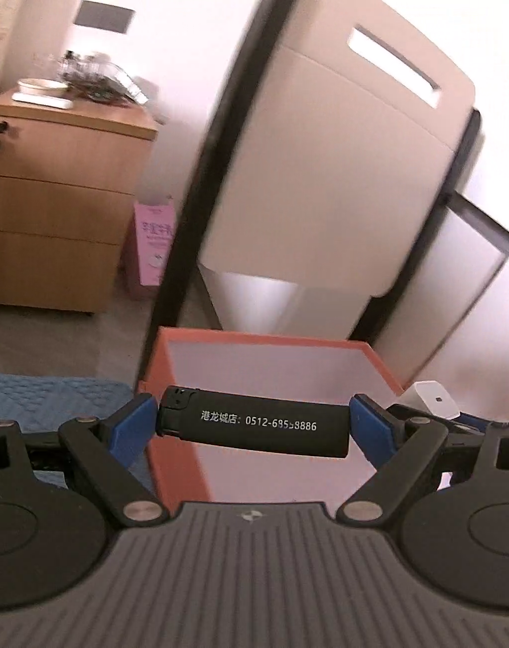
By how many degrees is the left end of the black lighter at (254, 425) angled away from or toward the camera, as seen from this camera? 6 deg away.
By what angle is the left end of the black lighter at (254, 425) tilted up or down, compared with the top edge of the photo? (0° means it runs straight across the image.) 9 deg up.
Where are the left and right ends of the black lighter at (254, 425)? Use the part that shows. (159, 407) and (349, 437)
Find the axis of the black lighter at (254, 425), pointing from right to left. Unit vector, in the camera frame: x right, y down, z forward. [-0.98, -0.13, 0.14]
